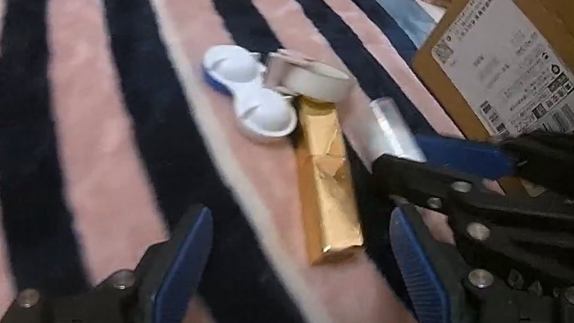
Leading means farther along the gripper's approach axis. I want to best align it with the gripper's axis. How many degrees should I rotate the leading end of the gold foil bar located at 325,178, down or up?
Turn it down by 38 degrees.
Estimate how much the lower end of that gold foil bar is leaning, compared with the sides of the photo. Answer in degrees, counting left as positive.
-8
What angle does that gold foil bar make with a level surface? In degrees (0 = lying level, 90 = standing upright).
2 degrees.
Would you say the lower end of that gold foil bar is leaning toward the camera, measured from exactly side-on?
Yes.
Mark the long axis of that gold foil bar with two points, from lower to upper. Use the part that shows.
337,260 and 313,95
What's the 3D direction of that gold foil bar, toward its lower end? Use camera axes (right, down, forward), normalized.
[0.07, 0.86, -0.50]
